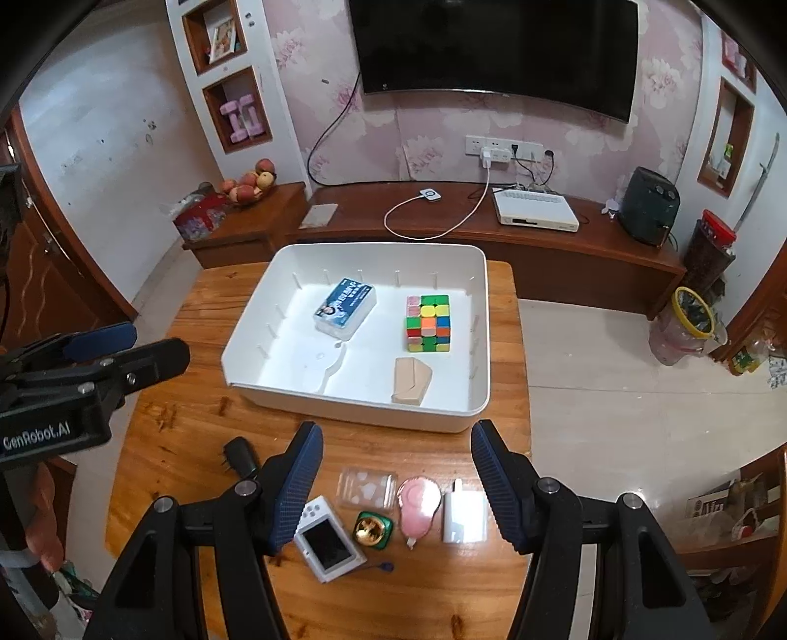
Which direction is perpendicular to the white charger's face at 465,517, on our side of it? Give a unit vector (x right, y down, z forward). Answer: [-0.12, -0.62, -0.78]
